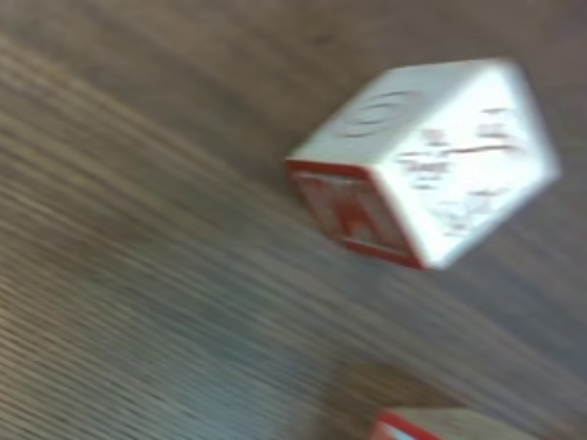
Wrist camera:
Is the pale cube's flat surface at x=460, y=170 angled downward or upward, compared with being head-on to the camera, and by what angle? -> Downward by 12°.
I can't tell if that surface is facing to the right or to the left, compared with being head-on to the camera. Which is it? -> To the right.
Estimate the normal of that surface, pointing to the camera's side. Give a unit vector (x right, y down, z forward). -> x=0.50, y=0.20, z=-0.84
